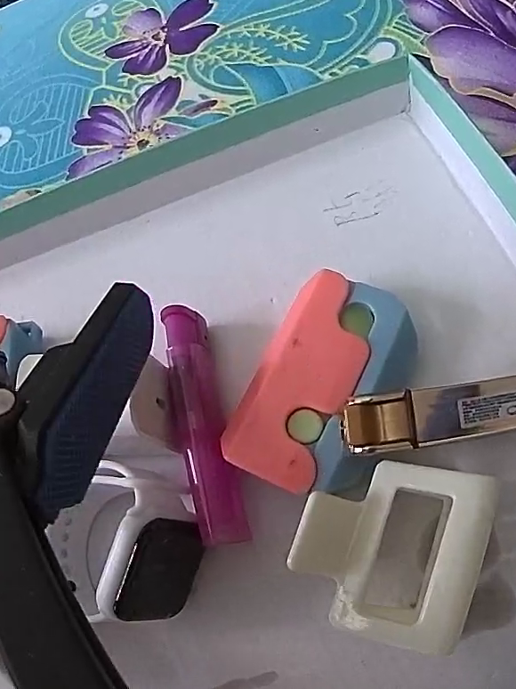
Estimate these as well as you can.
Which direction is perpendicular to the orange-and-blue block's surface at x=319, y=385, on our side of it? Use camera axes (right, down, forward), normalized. [-0.19, -0.32, -0.93]
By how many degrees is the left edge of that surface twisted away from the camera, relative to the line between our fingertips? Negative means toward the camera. 4
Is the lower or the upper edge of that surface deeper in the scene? upper
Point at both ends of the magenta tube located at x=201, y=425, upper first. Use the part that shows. x=182, y=303 and x=226, y=544
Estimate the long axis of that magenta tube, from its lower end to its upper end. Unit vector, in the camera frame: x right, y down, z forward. [-0.18, -0.90, 0.39]
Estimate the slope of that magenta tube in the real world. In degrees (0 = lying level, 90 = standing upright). 1 deg
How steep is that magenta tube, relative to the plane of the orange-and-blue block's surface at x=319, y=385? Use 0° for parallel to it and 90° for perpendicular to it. 2 deg
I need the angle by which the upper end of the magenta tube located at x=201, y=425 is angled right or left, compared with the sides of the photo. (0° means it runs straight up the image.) 10 deg left
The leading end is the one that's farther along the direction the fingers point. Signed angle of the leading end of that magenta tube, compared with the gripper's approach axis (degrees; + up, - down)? 32
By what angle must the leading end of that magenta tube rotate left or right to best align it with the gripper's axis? turn it 18 deg right
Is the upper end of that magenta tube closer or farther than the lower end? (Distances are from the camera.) farther
